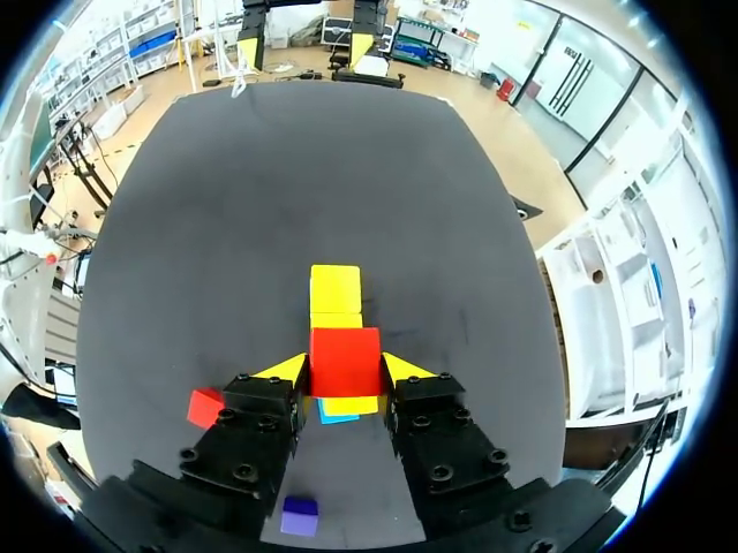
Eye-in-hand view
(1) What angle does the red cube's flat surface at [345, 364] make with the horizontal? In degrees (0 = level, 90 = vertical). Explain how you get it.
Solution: Normal (right, down, forward): (0.17, -0.38, -0.91)
Up: (0.20, -0.39, -0.90)
Result: 2°
